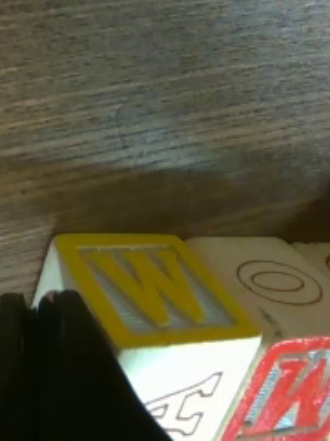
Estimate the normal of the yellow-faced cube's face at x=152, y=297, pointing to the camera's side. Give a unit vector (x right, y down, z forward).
x=0.29, y=-0.82, z=-0.49
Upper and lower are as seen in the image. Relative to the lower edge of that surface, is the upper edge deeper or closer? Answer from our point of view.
Deeper.
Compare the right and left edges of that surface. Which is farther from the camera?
The right edge.
